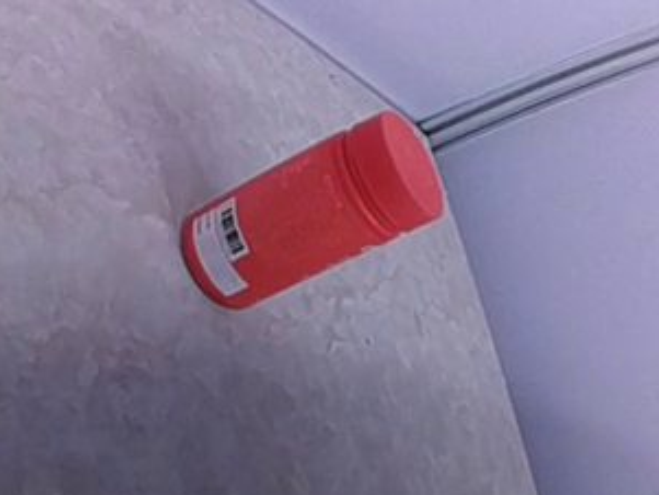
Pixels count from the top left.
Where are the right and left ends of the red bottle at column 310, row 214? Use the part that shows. column 431, row 156 and column 193, row 278
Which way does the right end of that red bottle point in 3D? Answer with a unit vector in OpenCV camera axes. [0.83, -0.41, -0.39]
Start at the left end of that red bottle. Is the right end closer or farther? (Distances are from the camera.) closer
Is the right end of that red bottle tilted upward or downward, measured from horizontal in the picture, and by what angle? 27 degrees up
